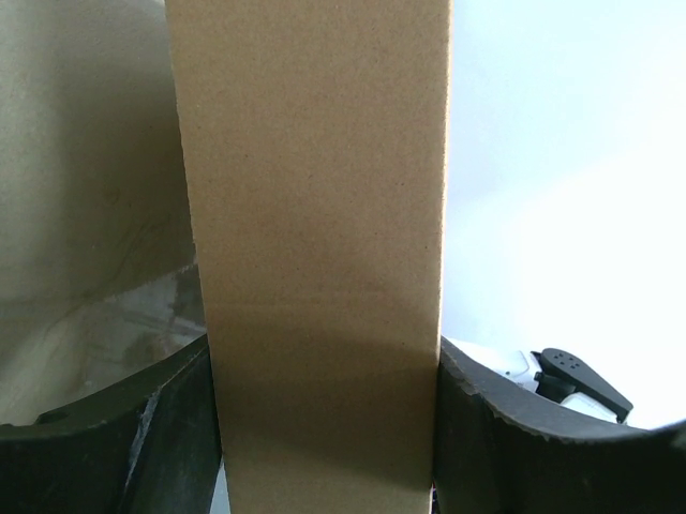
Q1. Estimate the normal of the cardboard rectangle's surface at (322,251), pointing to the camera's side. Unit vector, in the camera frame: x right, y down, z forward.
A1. x=-0.02, y=0.20, z=-0.98

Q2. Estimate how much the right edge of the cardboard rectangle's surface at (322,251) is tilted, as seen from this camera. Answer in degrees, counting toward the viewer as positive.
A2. 4

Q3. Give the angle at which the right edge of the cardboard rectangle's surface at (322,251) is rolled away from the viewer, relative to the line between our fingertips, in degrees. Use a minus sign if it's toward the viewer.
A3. -1

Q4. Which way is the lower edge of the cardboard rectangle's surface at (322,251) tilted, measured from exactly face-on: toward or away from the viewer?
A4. away from the viewer

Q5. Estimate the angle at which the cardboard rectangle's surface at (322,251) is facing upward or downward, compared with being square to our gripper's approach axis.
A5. upward by 36°

